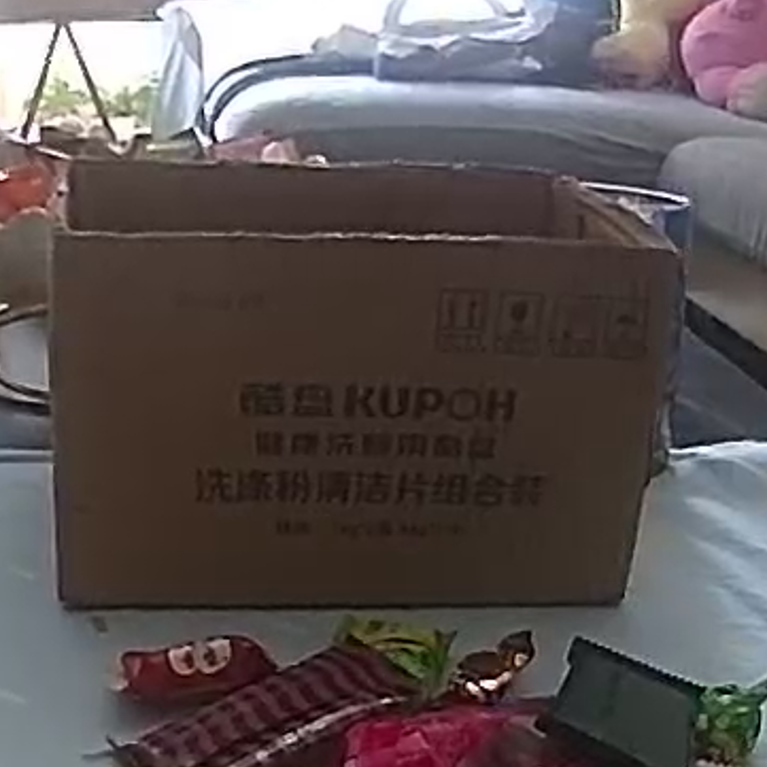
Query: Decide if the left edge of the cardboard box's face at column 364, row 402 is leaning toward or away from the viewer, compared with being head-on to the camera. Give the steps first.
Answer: Normal (right, down, forward): (0.17, 0.35, -0.92)
Result: toward the viewer
